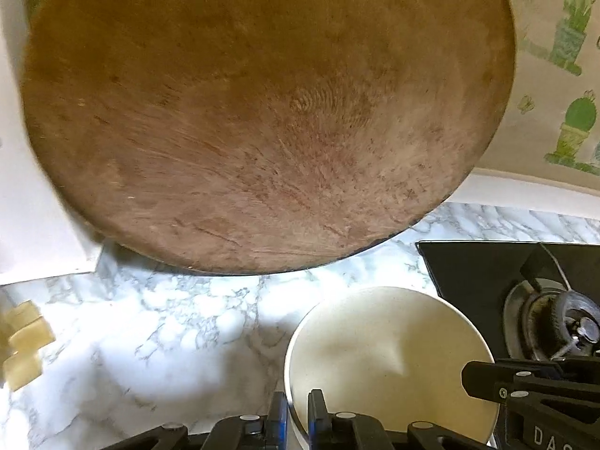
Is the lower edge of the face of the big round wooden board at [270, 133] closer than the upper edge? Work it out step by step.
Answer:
Normal (right, down, forward): [0.20, 0.68, -0.70]
Result: No
